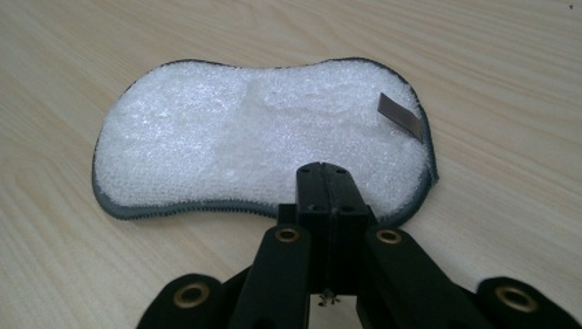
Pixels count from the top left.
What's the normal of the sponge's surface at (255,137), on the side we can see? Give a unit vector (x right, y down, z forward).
(-0.06, -0.45, -0.89)
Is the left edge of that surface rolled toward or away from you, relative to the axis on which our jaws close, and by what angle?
Away by 4°
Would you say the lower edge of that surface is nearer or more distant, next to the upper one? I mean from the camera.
Nearer
